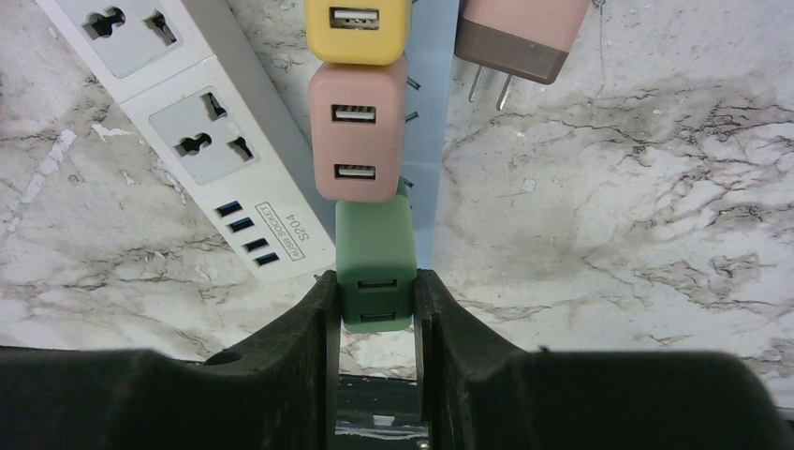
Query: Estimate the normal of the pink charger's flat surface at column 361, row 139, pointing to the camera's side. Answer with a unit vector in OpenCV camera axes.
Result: x=-0.04, y=0.56, z=-0.83
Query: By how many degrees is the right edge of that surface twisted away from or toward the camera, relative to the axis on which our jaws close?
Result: Toward the camera by 3 degrees
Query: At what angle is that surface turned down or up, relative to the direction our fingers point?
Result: Up by 16 degrees
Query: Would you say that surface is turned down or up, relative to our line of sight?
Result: Down
